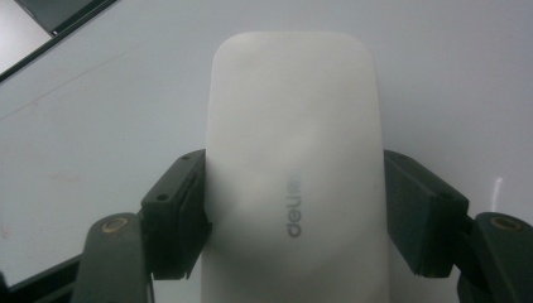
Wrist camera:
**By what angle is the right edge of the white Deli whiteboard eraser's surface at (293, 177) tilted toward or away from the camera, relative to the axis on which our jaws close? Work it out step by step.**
Normal (right, down, forward): (-0.04, -0.20, -0.98)
Line between the fingertips: (1.00, 0.00, 0.00)
Result: toward the camera by 3°

